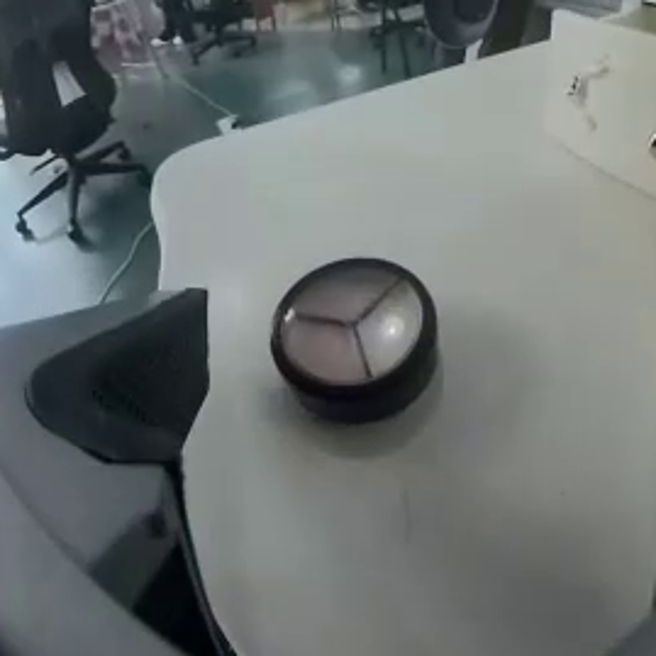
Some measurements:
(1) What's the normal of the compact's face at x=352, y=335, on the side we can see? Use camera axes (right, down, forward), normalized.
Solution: [-0.28, -0.39, -0.88]
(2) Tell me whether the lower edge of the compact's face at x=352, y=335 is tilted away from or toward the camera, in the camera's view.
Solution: toward
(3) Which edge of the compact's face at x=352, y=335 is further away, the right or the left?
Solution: left
